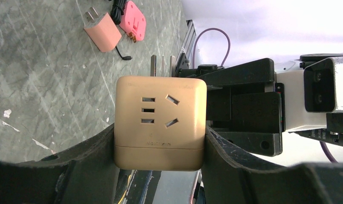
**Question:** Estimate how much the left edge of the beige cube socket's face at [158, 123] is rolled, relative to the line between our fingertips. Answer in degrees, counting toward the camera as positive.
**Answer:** 2

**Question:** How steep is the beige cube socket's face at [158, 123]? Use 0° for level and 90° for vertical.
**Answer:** 64°

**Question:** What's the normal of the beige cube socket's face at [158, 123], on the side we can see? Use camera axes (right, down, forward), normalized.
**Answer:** x=0.05, y=0.02, z=-1.00

